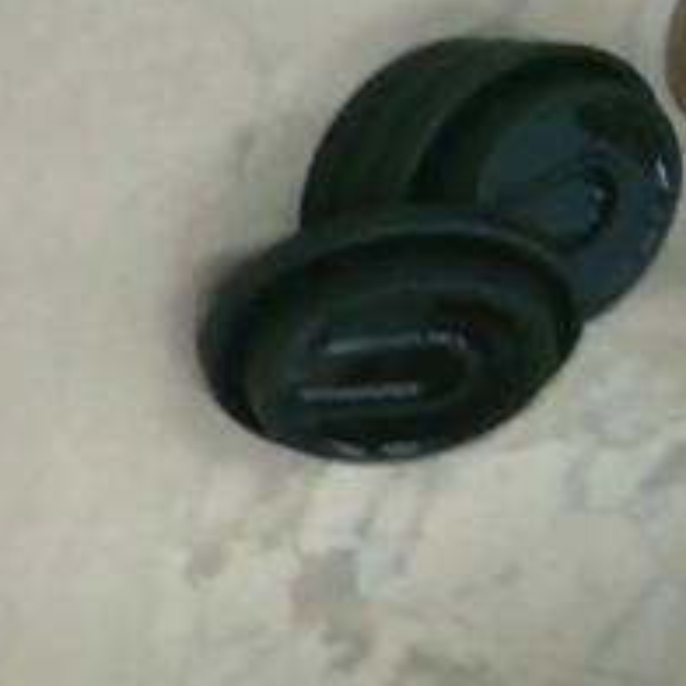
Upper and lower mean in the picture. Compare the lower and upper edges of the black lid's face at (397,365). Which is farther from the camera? lower
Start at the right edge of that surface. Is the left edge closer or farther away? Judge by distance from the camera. closer
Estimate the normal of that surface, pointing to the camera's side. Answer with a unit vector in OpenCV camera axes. (0.38, 0.62, -0.69)
